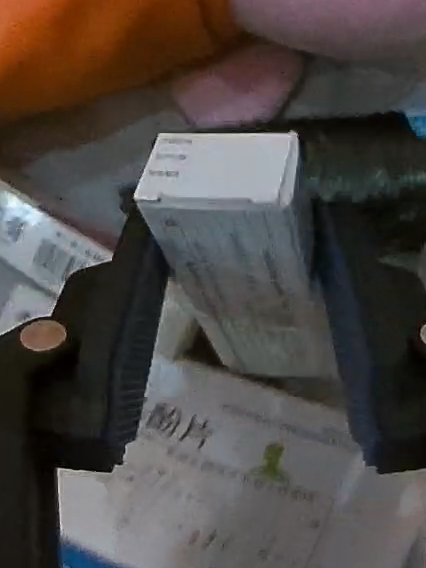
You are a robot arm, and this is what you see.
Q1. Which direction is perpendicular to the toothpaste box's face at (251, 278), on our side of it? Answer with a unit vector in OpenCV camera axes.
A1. (-0.14, 0.83, -0.55)

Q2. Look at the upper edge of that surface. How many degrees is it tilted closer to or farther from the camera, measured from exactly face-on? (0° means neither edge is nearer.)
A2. 56° closer to the camera

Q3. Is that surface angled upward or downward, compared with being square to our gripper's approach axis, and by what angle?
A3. 20° downward

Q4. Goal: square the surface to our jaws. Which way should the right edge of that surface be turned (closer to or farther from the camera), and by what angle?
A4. turn it 6° farther from the camera

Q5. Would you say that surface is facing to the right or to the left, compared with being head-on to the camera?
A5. to the left

